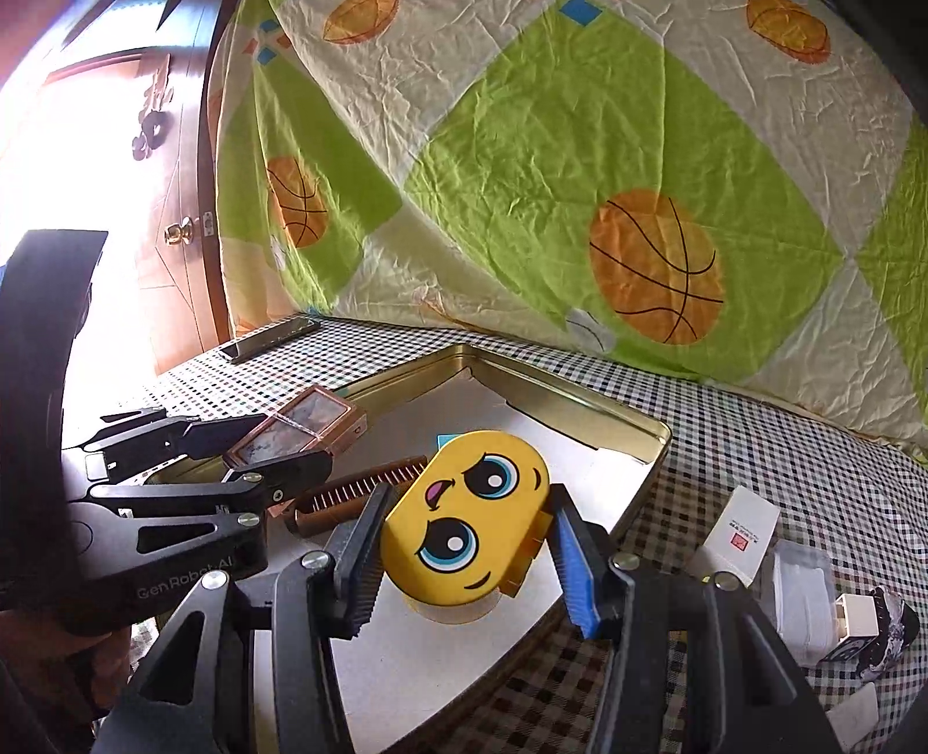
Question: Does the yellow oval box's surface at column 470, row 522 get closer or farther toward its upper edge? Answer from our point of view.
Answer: Farther

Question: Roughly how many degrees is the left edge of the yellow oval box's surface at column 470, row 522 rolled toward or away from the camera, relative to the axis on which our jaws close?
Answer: Away from the camera by 2 degrees

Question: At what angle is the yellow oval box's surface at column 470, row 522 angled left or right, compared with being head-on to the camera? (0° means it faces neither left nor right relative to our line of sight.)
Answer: Left by 1 degree

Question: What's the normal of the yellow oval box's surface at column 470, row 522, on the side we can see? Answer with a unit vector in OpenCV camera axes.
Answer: (-0.03, -0.74, -0.67)

